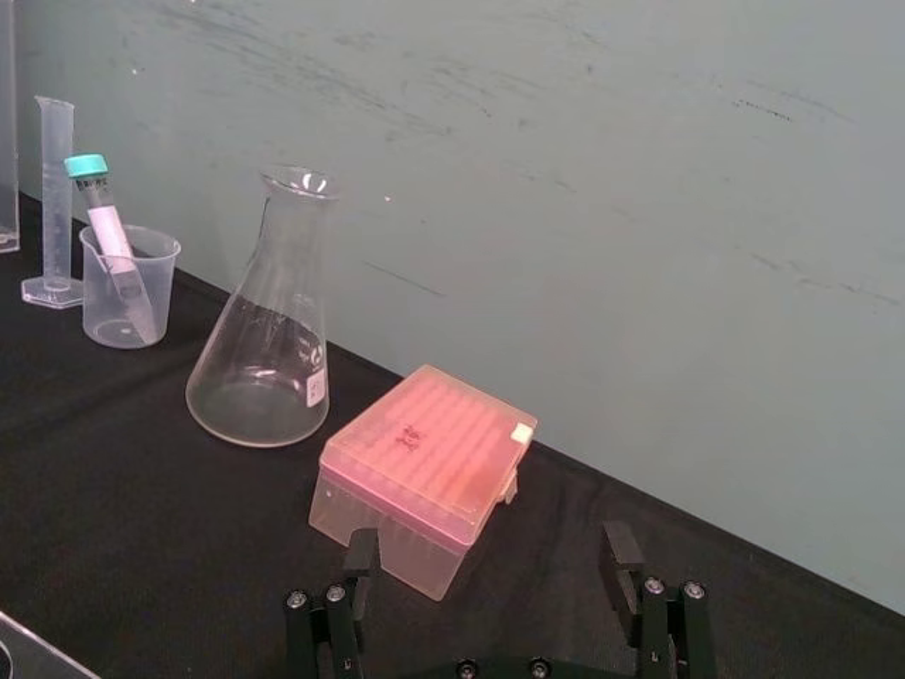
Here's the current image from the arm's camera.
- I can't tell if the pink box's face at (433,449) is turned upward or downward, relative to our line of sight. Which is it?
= Up
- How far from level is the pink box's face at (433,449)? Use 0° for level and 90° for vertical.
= 1°
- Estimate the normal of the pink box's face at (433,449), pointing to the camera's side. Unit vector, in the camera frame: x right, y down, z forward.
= [0.31, -0.84, -0.44]
